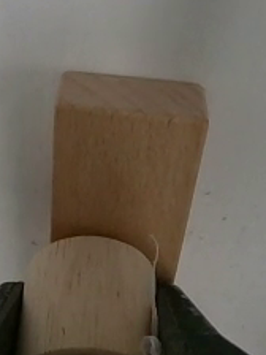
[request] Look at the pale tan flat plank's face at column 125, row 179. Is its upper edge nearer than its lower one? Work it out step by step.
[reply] Normal (right, down, forward): [-0.01, 0.59, -0.81]
Result: Yes
